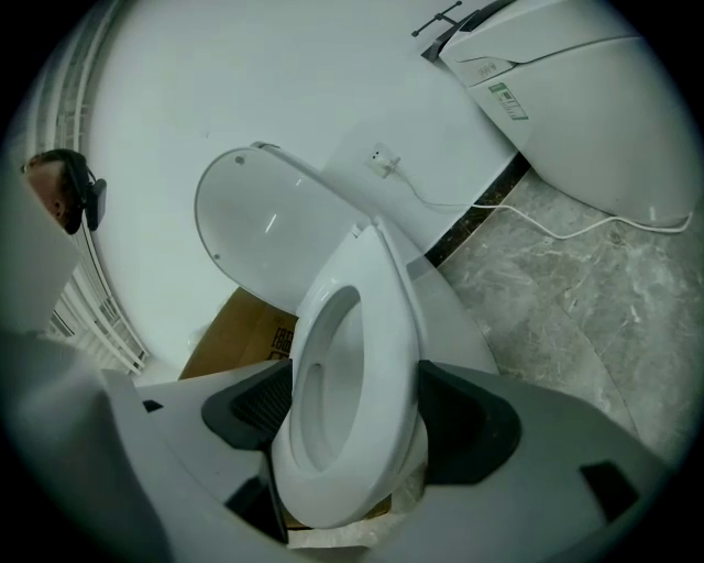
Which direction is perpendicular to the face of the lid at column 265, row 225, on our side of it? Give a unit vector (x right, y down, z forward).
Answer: (-0.12, 0.55, -0.82)
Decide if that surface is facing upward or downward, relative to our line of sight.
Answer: Down.
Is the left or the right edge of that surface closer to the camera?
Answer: Right.
